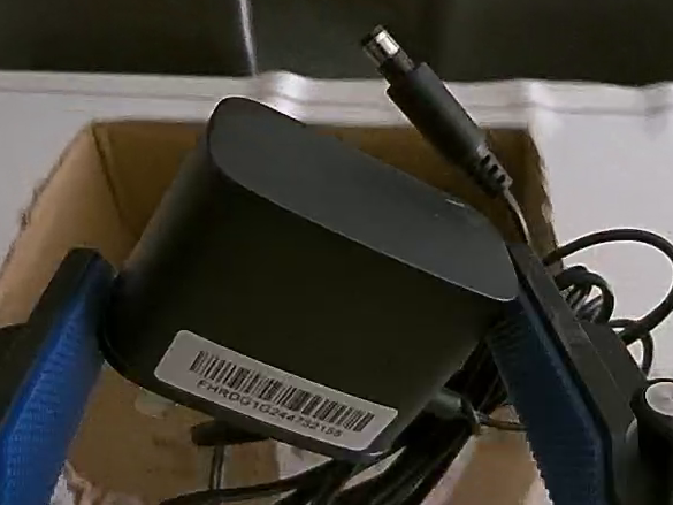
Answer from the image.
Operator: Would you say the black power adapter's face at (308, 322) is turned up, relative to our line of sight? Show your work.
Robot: Normal (right, down, forward): x=0.02, y=0.52, z=-0.85
Result: Nope
